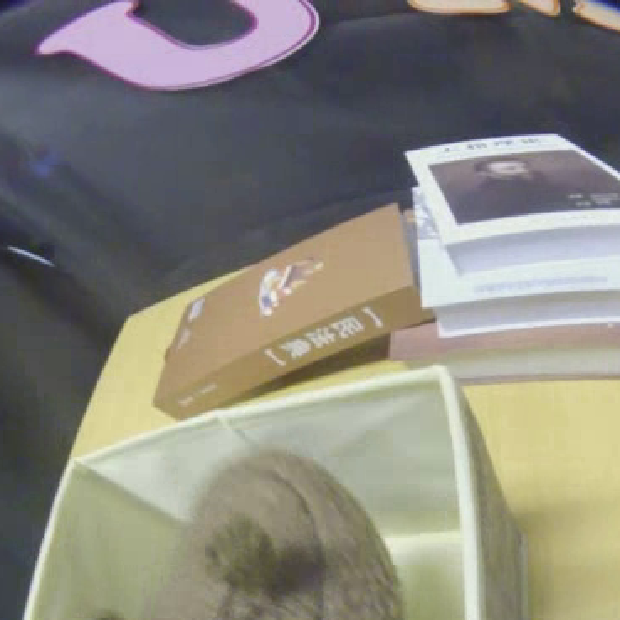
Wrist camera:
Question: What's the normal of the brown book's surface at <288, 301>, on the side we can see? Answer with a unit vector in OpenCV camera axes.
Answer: (-0.61, -0.65, -0.45)

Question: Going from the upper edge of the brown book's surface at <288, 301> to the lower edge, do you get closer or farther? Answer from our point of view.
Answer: Closer

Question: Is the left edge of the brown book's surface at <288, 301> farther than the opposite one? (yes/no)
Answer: Yes

